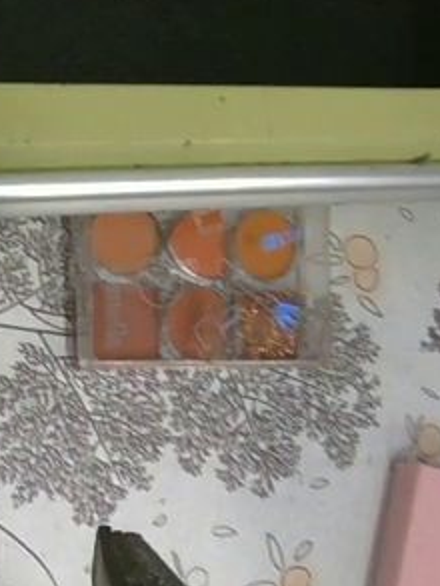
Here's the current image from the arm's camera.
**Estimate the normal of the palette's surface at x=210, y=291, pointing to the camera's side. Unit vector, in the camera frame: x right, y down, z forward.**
x=0.48, y=-0.12, z=-0.87

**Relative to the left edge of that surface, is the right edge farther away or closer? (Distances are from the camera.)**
Farther away.

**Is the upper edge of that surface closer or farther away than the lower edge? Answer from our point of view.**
Farther away.

